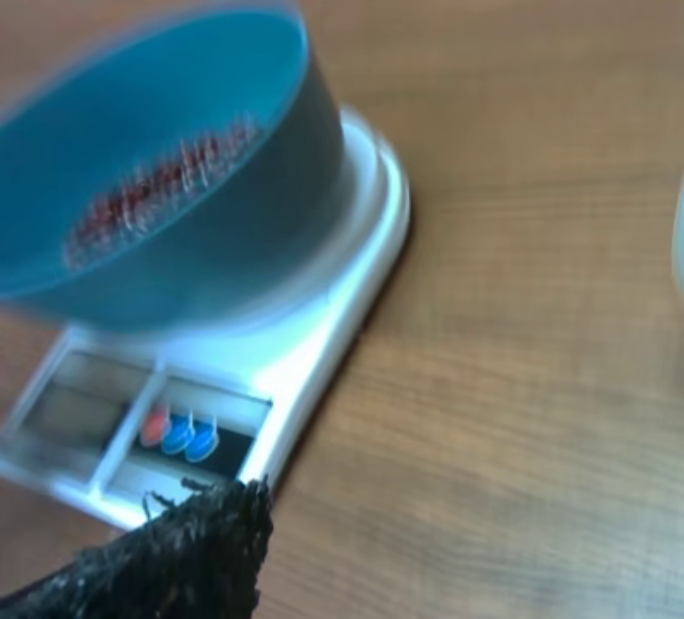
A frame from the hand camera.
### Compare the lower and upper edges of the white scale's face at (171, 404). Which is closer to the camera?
lower

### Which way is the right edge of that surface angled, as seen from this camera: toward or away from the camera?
toward

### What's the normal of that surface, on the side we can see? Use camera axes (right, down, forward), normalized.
(-0.53, -0.45, -0.72)

